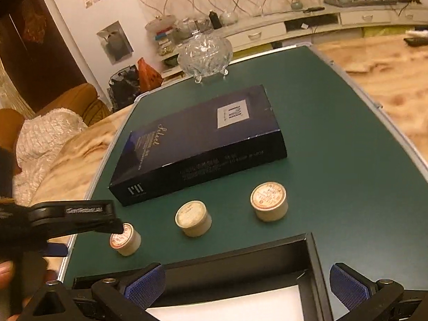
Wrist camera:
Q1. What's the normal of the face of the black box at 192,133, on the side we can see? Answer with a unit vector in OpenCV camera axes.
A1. x=-0.36, y=-0.73, z=-0.58

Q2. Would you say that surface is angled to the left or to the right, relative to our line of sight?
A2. To the left

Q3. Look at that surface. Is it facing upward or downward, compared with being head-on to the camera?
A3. Upward

